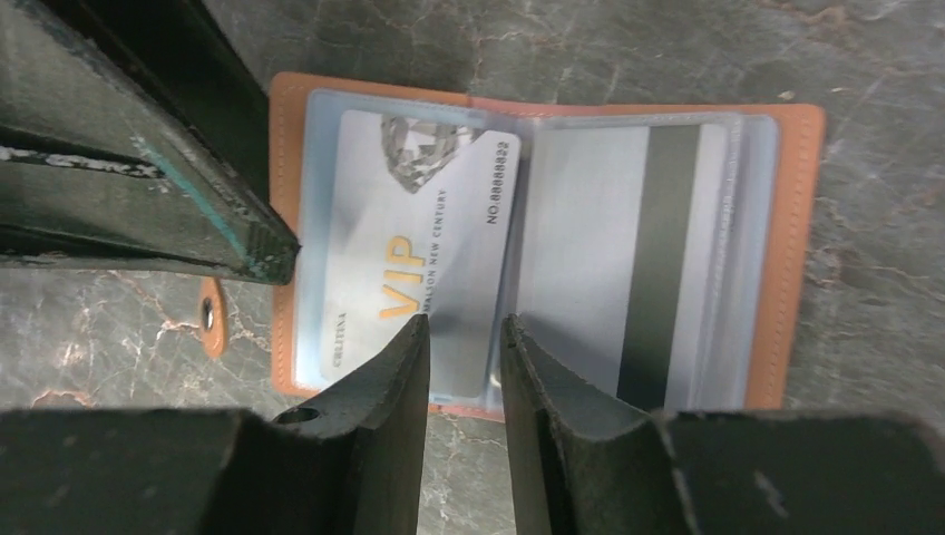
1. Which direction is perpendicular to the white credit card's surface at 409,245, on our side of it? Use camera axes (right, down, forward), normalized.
[-0.02, 0.17, -0.99]
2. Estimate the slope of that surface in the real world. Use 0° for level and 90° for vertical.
17°.
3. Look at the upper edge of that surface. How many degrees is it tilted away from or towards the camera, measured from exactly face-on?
7° towards.
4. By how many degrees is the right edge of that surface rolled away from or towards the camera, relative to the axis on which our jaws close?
2° towards.
